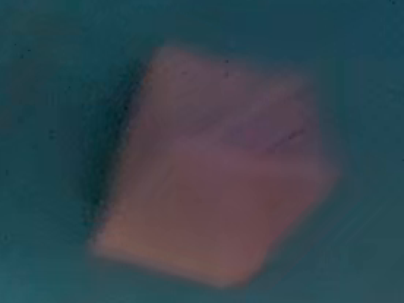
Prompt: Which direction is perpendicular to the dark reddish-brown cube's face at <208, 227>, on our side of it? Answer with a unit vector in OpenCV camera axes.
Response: x=0.10, y=0.63, z=-0.77

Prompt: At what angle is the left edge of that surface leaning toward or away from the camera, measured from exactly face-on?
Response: toward the camera by 7 deg

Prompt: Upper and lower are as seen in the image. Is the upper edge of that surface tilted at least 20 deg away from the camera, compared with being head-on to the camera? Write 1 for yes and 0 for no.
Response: 0

